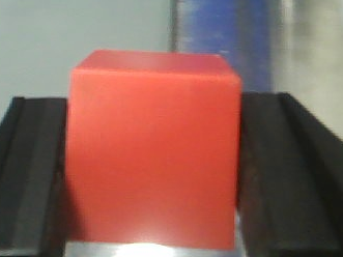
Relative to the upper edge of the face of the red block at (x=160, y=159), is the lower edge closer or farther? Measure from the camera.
Farther.

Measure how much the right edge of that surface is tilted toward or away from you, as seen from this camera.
1° away.

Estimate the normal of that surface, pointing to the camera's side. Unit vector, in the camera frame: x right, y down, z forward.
[0.04, 0.29, -0.96]

